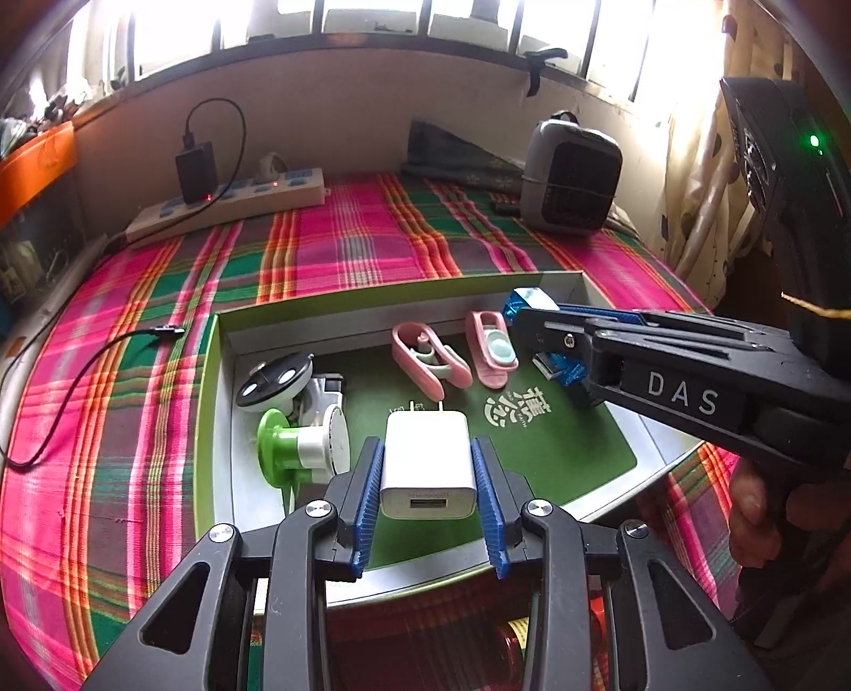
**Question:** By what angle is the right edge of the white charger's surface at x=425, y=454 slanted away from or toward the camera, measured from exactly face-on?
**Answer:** 0°.

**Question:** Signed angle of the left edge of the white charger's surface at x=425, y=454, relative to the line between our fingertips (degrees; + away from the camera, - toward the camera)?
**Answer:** 0

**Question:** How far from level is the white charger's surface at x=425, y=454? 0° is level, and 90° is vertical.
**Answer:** 12°.

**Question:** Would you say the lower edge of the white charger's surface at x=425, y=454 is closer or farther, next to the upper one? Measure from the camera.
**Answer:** Closer.

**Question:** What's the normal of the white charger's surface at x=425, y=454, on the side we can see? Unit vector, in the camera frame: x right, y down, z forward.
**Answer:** (0.01, -0.81, -0.58)

